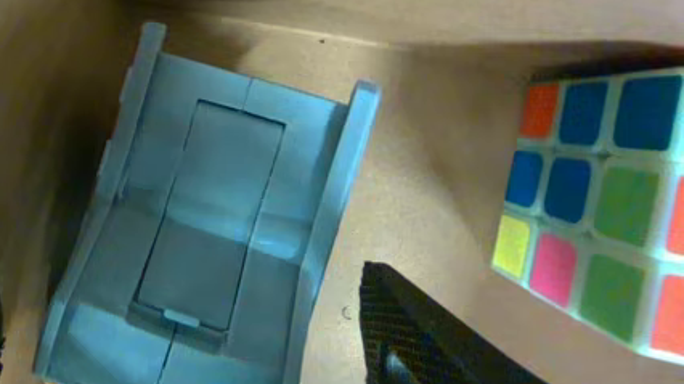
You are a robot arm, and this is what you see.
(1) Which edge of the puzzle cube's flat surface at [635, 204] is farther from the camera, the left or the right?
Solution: the left edge
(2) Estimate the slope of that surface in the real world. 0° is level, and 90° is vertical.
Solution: 88 deg
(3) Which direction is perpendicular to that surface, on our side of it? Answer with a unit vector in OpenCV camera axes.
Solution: (-0.95, -0.19, -0.24)
